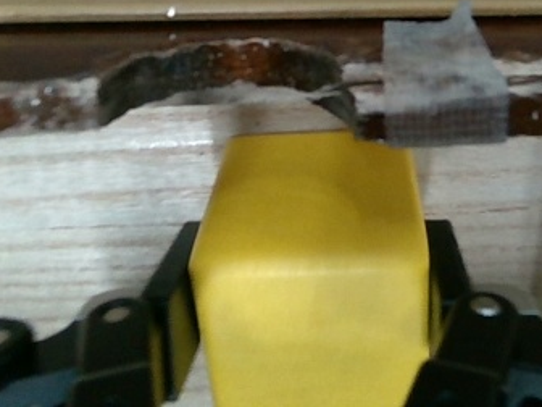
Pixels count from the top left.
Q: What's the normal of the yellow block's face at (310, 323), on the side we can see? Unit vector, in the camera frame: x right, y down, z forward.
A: x=-0.09, y=0.58, z=-0.81
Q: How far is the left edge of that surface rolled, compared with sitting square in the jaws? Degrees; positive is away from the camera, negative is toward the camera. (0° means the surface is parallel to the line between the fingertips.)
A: -1
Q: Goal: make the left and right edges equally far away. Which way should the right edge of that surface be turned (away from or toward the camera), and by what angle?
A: turn it away from the camera by 2 degrees
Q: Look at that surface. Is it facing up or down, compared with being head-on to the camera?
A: down
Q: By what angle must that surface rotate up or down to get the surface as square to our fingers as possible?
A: turn it up by 13 degrees
